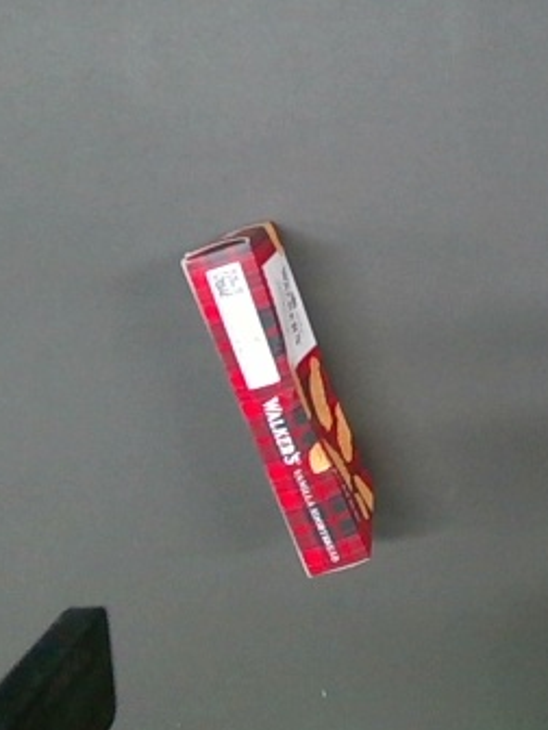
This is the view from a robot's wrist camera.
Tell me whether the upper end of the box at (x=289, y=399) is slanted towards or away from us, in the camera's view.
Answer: Towards us
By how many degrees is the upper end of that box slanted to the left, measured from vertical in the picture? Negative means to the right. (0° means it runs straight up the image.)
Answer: 22
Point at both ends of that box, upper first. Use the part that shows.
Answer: (x=224, y=235) and (x=355, y=565)
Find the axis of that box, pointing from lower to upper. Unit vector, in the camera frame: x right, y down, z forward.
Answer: x=-0.35, y=-0.90, z=-0.27
